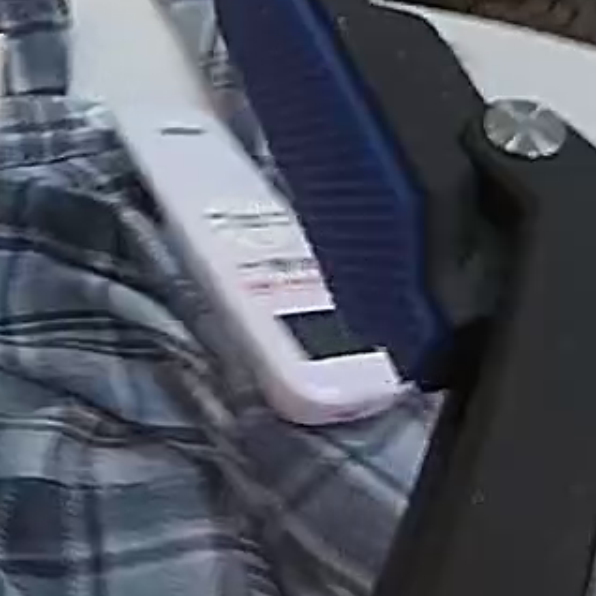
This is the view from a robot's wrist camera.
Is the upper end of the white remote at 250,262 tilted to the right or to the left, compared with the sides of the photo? left
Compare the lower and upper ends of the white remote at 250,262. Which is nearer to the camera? lower
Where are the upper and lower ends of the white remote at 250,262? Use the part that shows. 148,92 and 351,429
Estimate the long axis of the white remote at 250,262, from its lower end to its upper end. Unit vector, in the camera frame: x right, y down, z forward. x=-0.42, y=-0.66, z=0.62
